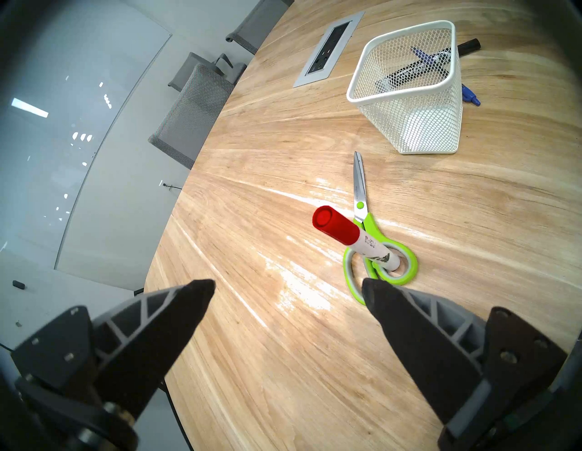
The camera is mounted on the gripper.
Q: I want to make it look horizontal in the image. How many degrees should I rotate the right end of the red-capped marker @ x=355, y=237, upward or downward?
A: Turn it 35° up.
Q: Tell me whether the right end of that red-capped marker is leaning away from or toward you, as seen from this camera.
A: Away.
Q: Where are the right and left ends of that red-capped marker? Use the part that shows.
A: x=398, y=267 and x=315, y=210
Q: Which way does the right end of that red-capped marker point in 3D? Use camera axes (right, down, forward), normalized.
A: x=0.68, y=0.37, z=0.64
